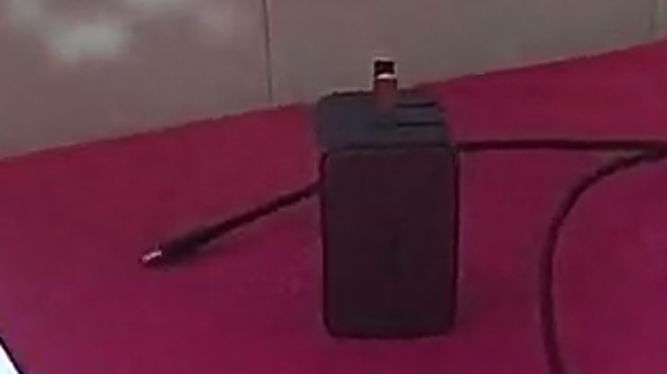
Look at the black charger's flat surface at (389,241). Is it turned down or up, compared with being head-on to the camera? down
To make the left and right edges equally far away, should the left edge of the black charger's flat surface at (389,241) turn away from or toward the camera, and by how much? turn it away from the camera by 5°
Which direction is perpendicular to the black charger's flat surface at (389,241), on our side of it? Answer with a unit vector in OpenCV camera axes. x=0.05, y=0.45, z=-0.89
